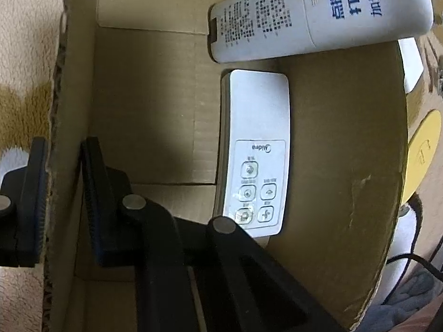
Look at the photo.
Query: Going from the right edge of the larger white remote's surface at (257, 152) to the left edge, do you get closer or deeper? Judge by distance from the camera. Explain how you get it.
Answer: Normal (right, down, forward): (0.37, 0.05, -0.93)
Result: closer
